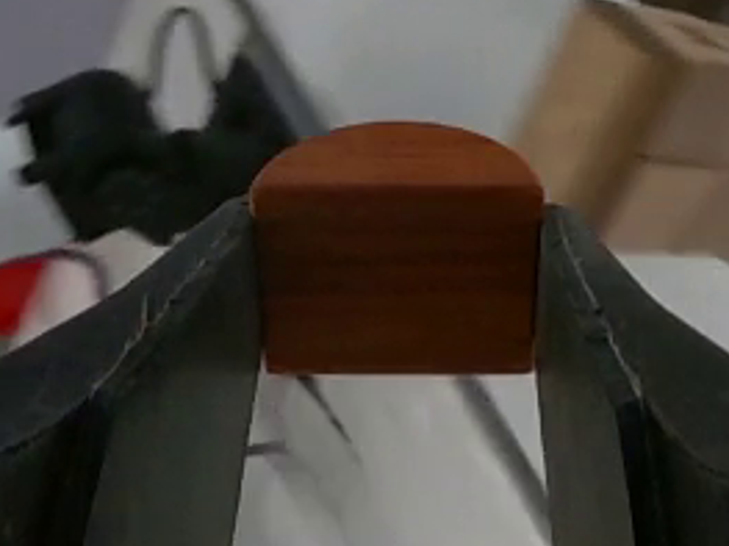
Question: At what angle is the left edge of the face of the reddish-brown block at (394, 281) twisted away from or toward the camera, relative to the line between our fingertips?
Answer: 3 degrees away from the camera

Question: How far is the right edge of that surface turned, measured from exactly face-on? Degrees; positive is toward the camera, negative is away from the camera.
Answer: 7

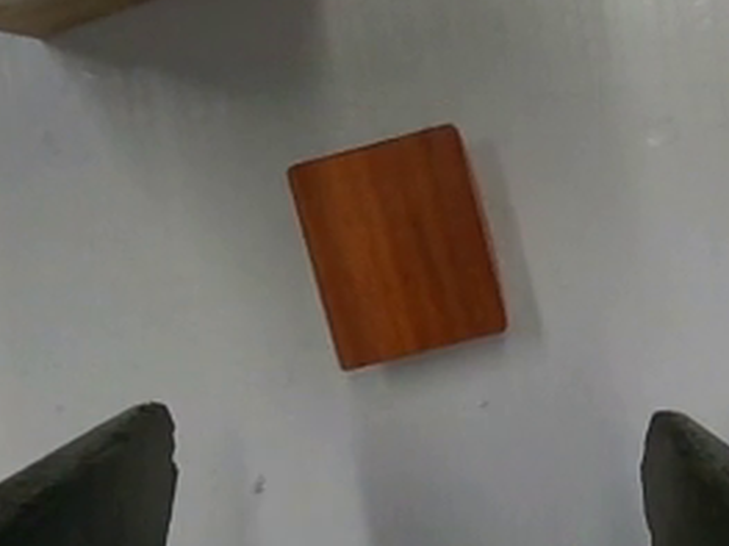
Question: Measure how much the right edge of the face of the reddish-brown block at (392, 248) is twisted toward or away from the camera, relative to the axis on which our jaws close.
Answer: 5 degrees toward the camera

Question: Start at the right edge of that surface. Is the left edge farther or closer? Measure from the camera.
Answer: farther

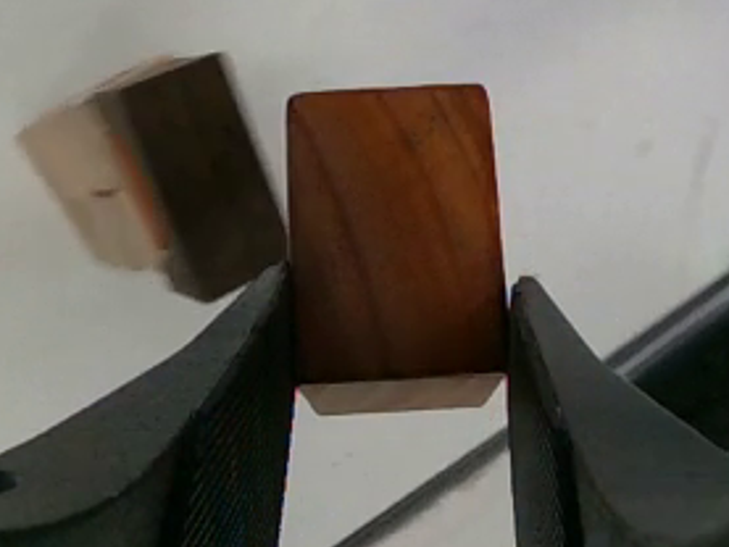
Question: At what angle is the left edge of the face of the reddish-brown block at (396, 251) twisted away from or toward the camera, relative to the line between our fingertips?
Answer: 3 degrees toward the camera

